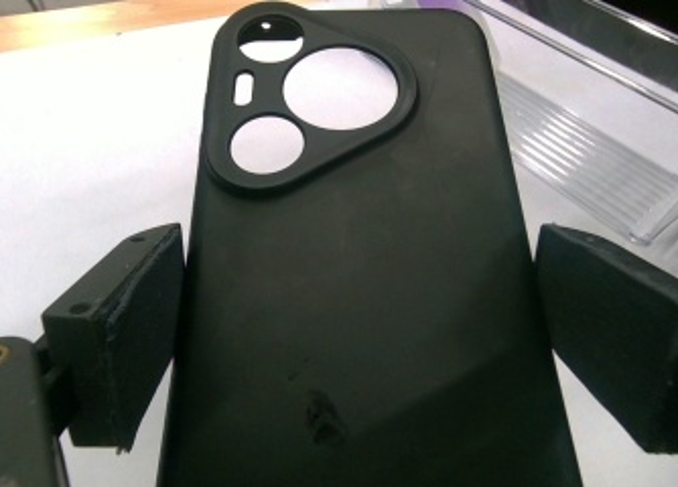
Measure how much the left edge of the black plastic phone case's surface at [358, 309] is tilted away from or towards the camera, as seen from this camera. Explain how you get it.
Normal (right, down, forward): [0.06, -0.39, -0.92]
Result: towards by 6 degrees
